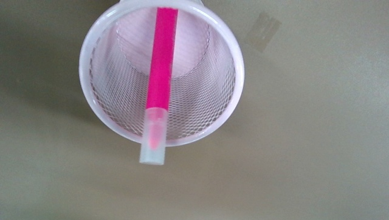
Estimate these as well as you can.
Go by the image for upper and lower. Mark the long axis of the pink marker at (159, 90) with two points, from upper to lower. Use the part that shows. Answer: (168, 7) and (151, 163)
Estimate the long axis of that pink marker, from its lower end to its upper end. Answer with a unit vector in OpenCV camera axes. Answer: [0.09, -0.96, 0.25]
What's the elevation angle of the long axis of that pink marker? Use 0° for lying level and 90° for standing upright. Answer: 47 deg
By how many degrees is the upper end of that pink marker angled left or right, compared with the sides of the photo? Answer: right by 6 deg
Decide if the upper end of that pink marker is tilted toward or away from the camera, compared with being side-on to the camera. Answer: away from the camera
